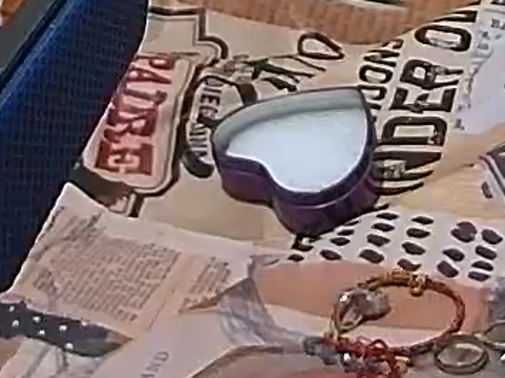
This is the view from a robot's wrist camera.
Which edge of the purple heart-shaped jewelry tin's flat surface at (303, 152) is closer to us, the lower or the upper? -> lower
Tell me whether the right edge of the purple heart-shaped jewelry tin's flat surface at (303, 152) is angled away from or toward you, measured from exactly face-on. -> toward
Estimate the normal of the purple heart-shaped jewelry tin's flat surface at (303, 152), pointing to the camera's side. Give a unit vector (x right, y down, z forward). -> (-0.22, -0.67, -0.71)
